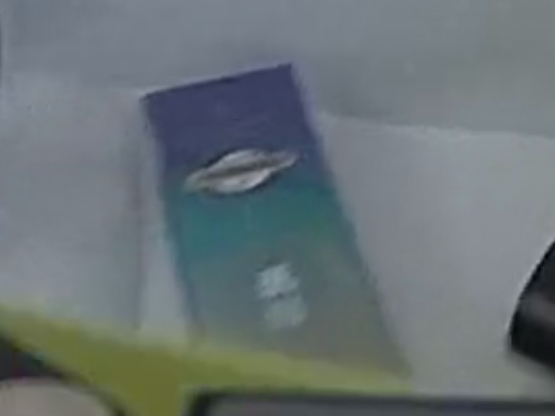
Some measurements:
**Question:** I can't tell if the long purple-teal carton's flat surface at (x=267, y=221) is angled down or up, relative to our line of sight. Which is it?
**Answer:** up

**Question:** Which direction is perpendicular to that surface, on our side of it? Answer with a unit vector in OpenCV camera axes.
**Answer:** (-0.20, -0.73, -0.66)

